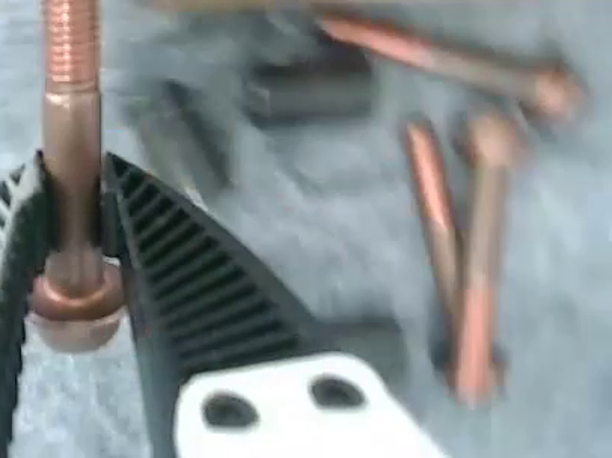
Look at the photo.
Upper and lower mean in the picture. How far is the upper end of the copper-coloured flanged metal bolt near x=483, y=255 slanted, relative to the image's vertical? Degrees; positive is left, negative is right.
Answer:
-5
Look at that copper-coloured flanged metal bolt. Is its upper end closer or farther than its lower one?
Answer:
Closer
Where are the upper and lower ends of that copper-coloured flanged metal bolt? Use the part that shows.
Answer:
x=495, y=113 and x=469, y=404
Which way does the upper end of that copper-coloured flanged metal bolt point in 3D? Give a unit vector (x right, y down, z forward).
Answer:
x=0.10, y=-0.98, z=-0.17
